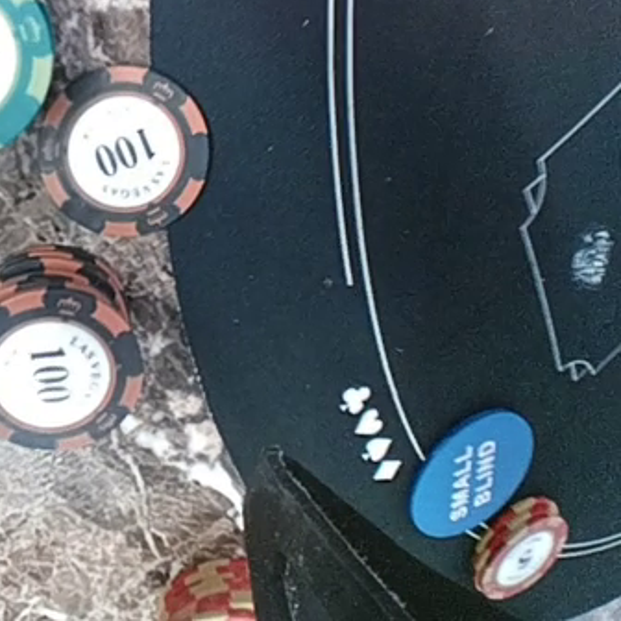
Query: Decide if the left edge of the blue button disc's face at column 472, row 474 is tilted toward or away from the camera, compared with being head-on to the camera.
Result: toward the camera
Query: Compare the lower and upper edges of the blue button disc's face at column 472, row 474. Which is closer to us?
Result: the upper edge
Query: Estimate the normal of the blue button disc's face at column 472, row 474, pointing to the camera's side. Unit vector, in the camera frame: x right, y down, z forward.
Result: [0.36, 0.35, -0.86]
